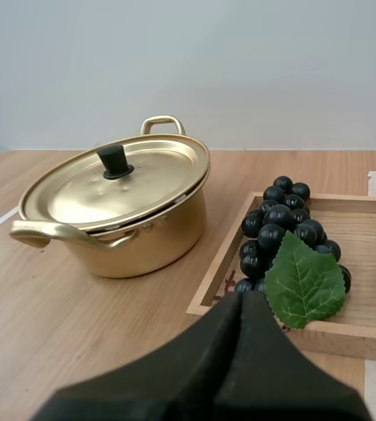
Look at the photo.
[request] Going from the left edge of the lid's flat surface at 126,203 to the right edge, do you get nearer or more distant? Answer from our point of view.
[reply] nearer
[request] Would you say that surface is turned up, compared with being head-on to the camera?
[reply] yes
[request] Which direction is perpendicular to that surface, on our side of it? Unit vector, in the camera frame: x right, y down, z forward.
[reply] [-0.26, -0.80, -0.54]
